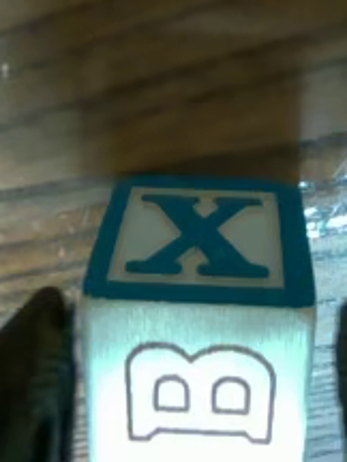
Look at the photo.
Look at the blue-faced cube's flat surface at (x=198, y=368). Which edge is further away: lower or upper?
lower

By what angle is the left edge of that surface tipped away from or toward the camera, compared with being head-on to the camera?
away by 4 degrees

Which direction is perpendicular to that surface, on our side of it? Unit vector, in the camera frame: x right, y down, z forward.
x=-0.10, y=0.45, z=-0.89

